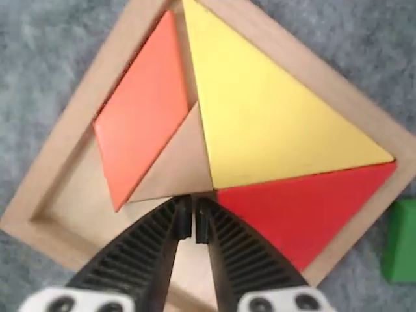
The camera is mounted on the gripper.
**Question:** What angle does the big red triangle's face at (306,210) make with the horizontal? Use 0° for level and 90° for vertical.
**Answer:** 1°.

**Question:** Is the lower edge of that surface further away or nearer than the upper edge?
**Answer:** Further away.

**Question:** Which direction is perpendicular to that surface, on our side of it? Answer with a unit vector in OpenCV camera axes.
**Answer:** x=-0.02, y=0.24, z=-0.97

